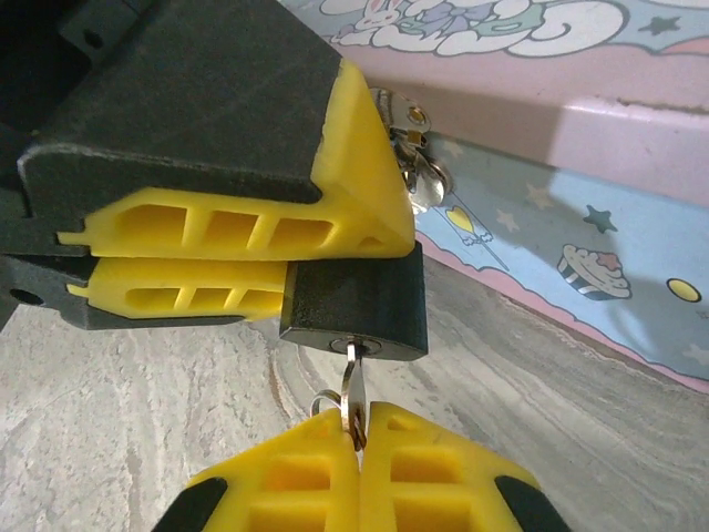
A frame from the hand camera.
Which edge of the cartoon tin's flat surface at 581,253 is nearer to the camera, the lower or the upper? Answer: upper
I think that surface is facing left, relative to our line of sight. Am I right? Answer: yes
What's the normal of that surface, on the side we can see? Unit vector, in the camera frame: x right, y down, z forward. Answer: (-0.67, 0.70, -0.24)
